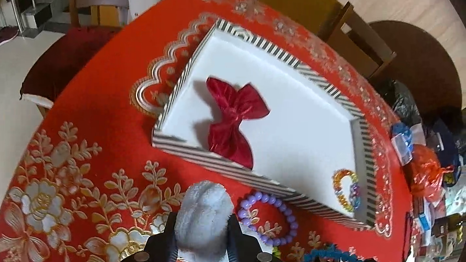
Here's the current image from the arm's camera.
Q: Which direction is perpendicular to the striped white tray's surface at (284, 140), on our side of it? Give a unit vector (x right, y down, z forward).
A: [0.41, -0.46, -0.79]
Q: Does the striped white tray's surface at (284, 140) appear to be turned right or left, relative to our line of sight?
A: right
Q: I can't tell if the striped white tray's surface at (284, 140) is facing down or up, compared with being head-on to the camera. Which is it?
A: up
